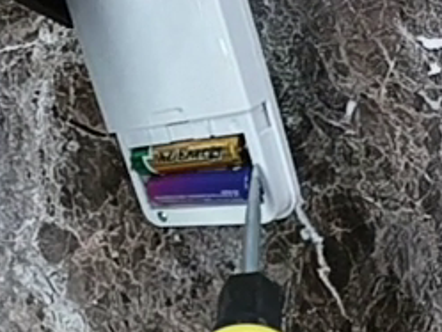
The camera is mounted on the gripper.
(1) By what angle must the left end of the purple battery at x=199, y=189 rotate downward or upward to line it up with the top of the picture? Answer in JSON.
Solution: {"turn": "up", "degrees": 4}
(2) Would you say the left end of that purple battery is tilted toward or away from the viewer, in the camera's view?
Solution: away
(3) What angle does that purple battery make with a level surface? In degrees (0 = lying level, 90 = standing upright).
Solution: 40°
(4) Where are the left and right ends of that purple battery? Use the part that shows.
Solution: x=146, y=193 and x=252, y=185
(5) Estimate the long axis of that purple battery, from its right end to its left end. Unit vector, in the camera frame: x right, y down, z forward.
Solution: [-0.82, 0.08, 0.57]
